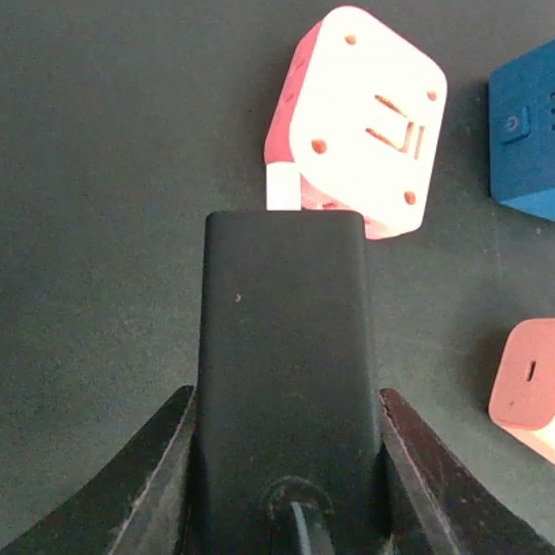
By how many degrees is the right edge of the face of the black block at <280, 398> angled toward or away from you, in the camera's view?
Away by 2 deg

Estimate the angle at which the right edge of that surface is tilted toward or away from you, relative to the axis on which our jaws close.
Away by 3 deg

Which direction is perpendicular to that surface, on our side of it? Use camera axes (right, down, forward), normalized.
[0.03, -0.30, -0.95]

